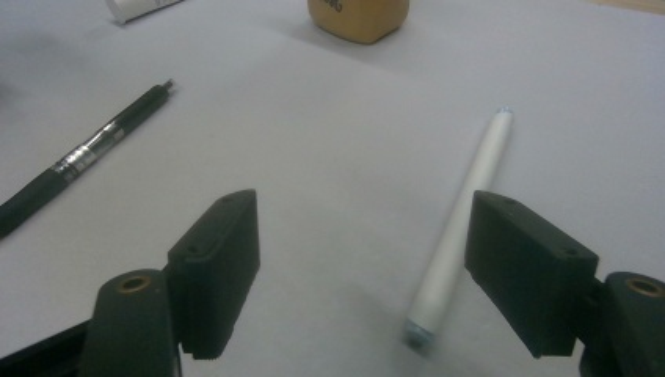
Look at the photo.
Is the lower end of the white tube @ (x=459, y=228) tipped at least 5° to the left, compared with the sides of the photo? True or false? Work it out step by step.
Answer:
Ends: lower (x=413, y=347); upper (x=504, y=107)
Result: True.
